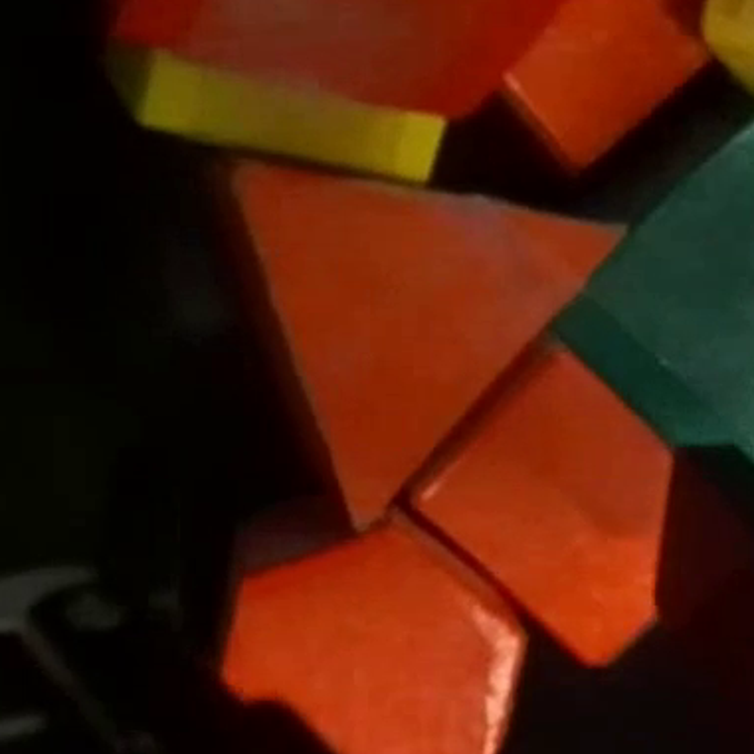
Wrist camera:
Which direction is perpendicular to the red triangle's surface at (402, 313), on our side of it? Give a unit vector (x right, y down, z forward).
(0.26, 0.16, -0.95)
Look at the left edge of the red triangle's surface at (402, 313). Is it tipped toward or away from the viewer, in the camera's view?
Toward the viewer
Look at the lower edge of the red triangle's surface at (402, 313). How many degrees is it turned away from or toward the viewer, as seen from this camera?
7° away from the viewer
